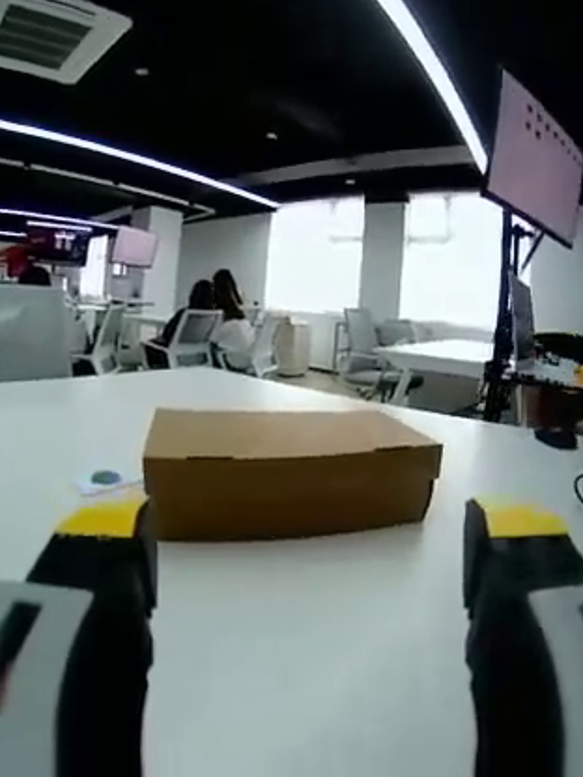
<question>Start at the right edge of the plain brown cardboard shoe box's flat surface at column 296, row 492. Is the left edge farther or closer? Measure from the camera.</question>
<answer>Closer</answer>
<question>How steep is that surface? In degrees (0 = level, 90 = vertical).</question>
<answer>87°</answer>
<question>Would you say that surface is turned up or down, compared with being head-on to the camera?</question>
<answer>Down</answer>
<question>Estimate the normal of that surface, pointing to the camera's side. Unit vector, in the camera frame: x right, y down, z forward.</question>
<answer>x=0.24, y=0.28, z=-0.93</answer>
